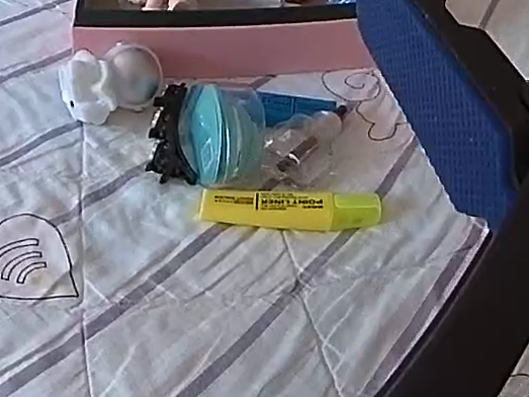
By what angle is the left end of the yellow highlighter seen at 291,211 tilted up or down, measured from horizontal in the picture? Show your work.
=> Ends: left 200,203; right 381,212
Result: 3 degrees up
